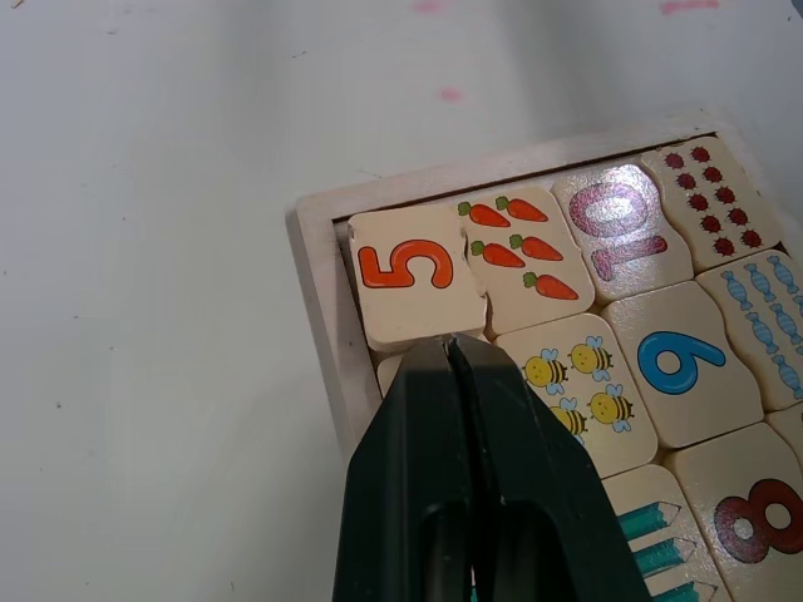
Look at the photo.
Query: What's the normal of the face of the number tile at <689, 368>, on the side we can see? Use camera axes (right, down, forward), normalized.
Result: (0.06, -0.35, -0.93)
